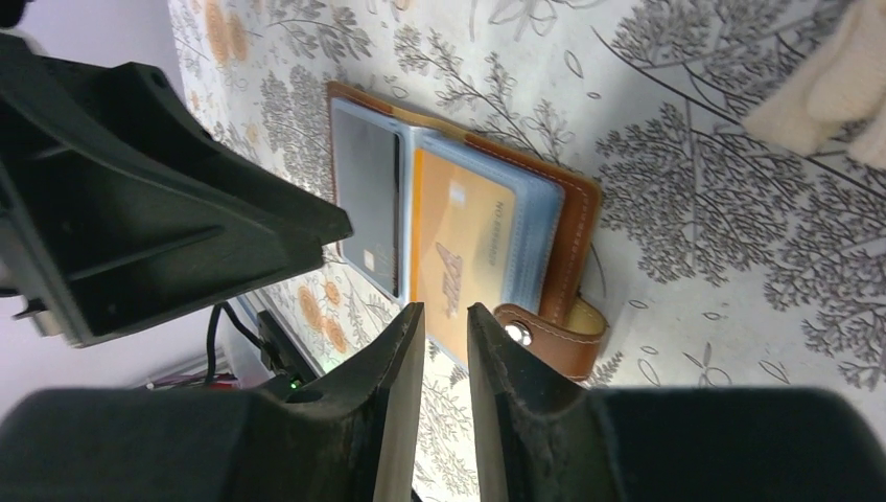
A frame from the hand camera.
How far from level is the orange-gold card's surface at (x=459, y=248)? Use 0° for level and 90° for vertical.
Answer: 0°
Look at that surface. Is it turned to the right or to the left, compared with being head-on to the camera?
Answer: To the left
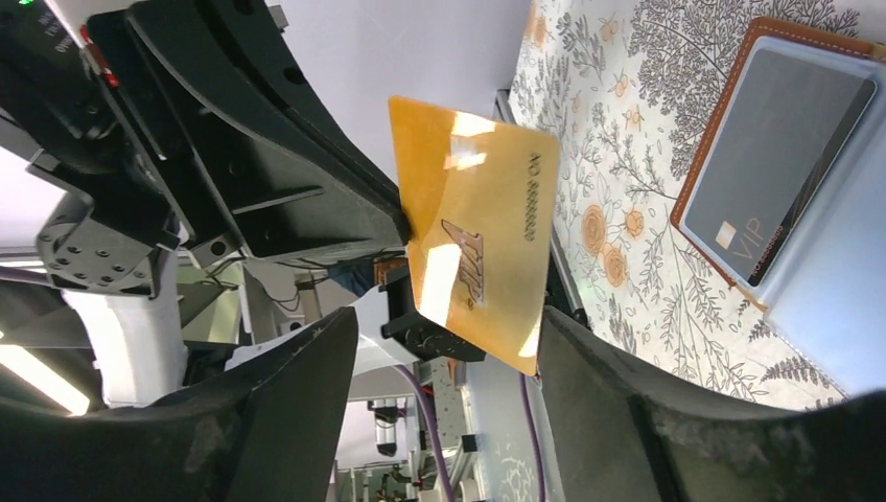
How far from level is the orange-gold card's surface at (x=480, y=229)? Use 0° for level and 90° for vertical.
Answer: 41°
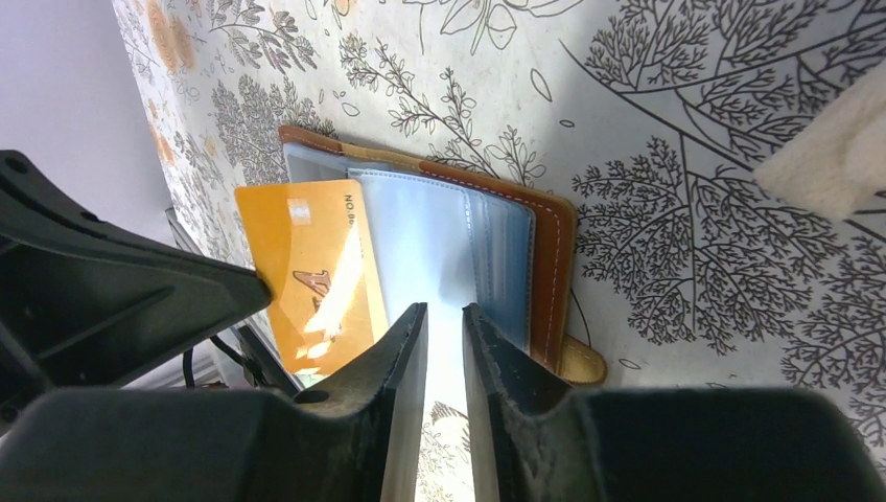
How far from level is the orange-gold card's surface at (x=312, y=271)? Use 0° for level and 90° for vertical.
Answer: 49°
